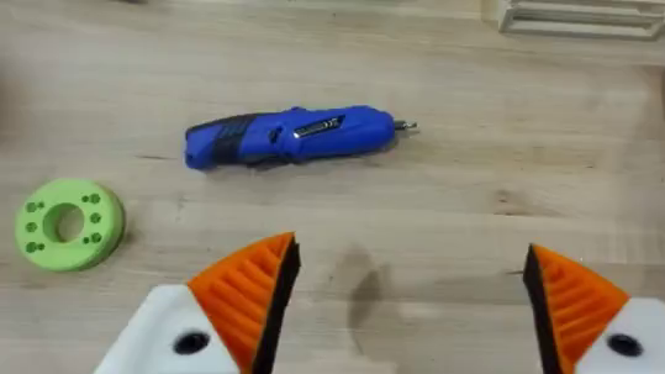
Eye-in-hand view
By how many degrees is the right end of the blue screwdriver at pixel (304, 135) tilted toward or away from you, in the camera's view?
toward me by 7 degrees
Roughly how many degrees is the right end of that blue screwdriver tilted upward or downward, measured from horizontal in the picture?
upward by 5 degrees
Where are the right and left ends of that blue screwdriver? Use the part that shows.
(415, 126) and (182, 145)
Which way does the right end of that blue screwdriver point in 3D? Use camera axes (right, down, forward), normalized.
x=0.99, y=-0.10, z=-0.07
